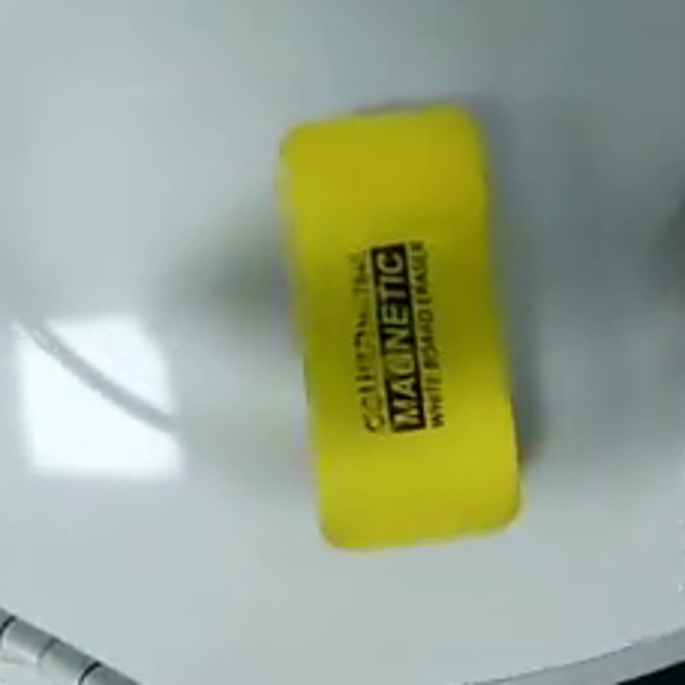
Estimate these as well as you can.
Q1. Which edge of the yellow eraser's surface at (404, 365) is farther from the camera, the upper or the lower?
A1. Lower.

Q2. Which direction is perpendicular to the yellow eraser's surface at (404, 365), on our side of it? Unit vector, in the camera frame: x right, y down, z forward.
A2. [-0.03, 0.12, -0.99]

